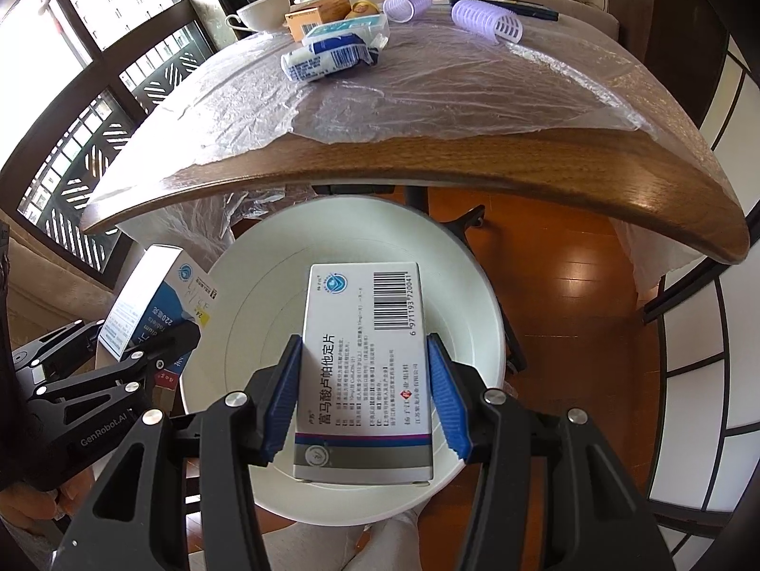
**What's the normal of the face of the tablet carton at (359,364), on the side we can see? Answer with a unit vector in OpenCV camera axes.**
(-0.07, -0.51, -0.86)

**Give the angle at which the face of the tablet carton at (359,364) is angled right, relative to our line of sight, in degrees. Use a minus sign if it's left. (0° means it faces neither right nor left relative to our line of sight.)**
-8

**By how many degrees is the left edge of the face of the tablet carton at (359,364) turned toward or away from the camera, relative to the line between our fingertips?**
away by 6 deg

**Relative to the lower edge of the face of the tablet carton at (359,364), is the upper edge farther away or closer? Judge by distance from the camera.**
farther away

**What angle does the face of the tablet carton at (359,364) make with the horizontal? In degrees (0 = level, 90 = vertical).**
9 deg

